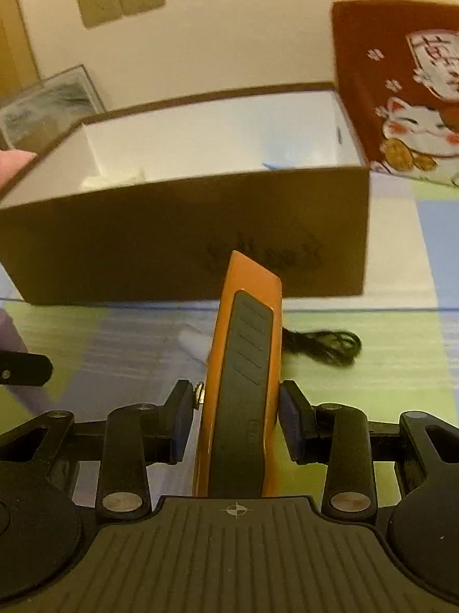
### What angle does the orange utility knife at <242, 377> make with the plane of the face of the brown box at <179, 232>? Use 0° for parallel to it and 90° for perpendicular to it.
81°

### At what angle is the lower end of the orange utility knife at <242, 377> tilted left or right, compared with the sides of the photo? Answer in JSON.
{"direction": "left", "degrees": 5}

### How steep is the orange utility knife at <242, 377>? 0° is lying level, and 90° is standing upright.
10°

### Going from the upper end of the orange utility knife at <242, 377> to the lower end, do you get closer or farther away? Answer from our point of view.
Closer

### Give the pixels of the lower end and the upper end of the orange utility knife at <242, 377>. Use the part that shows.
<230, 500> and <253, 252>

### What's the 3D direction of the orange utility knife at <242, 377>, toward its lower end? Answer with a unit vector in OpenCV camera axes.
(-0.10, 0.83, -0.55)

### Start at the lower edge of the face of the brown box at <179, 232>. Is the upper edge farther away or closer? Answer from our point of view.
Closer

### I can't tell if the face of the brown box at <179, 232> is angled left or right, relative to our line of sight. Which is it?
Left

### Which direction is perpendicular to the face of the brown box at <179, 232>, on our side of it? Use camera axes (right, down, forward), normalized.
(-0.13, 0.74, -0.66)

